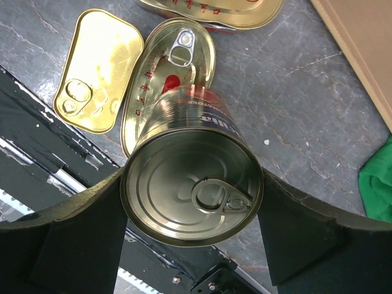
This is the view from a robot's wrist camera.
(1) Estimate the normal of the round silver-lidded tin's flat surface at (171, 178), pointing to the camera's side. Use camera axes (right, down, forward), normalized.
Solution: (0.06, 0.37, -0.93)
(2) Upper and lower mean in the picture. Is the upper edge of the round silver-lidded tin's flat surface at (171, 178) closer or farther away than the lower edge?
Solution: closer
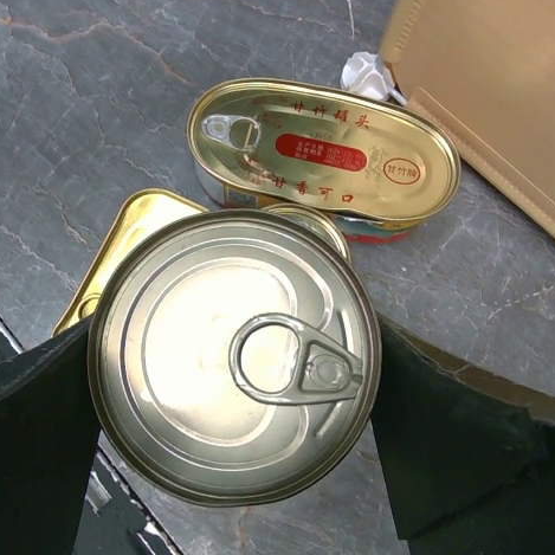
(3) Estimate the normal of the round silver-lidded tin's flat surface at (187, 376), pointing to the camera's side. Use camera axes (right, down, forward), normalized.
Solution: (0.04, -0.25, -0.97)
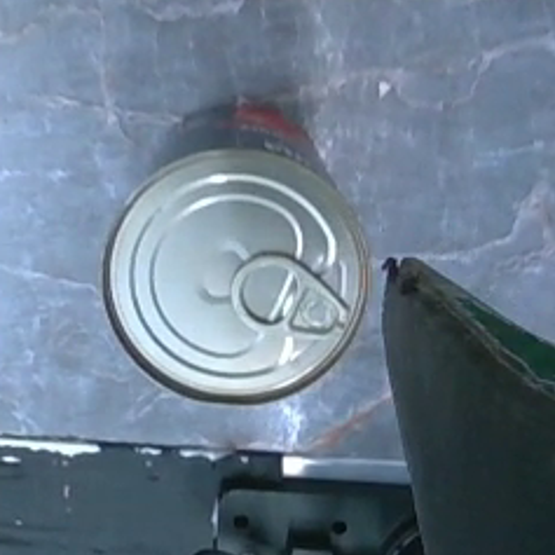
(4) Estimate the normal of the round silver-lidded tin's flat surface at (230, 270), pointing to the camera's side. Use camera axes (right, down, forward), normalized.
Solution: (0.05, 0.30, -0.95)
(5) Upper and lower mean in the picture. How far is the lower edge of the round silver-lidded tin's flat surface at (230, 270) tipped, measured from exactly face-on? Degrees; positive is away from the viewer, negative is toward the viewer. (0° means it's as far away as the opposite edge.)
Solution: 17
